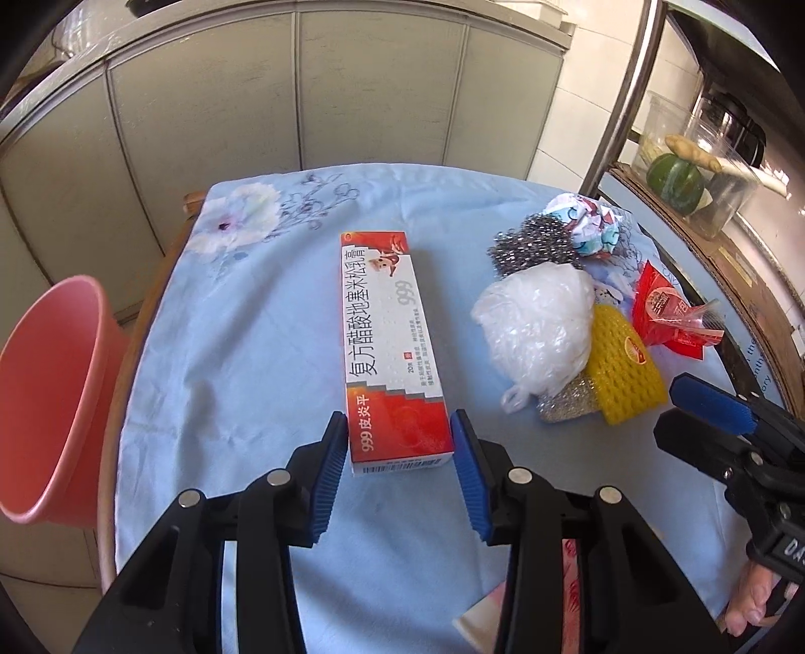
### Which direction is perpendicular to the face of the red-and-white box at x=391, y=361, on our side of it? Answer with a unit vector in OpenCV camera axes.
(0.11, -0.61, -0.78)

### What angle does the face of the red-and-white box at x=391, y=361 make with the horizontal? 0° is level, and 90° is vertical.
2°

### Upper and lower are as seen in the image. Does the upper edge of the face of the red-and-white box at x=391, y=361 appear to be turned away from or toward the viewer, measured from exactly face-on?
away from the viewer

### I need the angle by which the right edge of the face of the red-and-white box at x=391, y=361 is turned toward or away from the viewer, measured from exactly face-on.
away from the viewer by 5°

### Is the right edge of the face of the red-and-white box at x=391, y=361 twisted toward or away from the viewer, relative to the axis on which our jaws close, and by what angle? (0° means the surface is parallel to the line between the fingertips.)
away from the viewer by 5°

